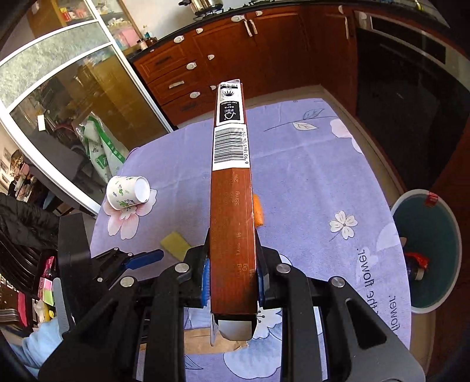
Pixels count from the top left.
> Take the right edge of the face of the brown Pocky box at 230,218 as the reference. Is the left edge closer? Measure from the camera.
nope
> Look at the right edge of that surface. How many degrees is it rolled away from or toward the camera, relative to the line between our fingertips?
8 deg toward the camera
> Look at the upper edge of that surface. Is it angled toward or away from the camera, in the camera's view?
away from the camera
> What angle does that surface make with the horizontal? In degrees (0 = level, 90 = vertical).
17 deg
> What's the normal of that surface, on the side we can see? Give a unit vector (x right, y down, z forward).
x=-0.12, y=-0.37, z=-0.92
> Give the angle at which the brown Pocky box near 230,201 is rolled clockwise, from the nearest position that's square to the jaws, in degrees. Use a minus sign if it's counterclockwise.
-2
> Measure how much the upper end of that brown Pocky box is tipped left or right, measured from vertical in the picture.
1 deg left
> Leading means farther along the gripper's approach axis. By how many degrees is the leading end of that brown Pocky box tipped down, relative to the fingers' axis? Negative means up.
-53
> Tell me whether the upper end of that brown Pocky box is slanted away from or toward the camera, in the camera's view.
away from the camera
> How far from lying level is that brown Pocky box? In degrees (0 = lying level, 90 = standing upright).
13 deg
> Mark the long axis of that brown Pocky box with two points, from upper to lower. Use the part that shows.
228,79 and 233,322
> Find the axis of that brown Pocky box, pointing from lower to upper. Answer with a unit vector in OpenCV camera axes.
x=-0.03, y=-0.93, z=0.37
